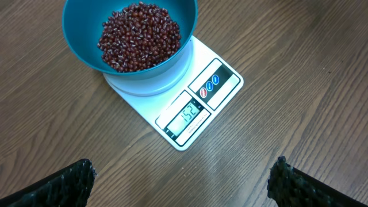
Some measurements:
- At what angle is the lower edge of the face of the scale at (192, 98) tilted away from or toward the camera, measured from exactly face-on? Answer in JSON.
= {"direction": "toward", "degrees": 12}
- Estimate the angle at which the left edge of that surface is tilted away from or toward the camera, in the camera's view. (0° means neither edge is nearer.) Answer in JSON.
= {"direction": "toward", "degrees": 5}
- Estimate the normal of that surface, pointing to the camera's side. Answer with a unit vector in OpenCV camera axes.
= [0.05, -0.18, -0.98]
